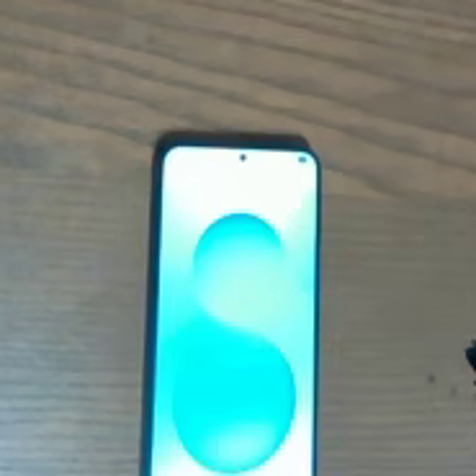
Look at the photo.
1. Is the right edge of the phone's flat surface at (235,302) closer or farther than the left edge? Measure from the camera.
Farther
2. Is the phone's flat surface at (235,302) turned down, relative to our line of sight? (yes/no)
Yes
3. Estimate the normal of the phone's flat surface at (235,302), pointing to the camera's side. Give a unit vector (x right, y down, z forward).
[0.45, 0.09, -0.89]
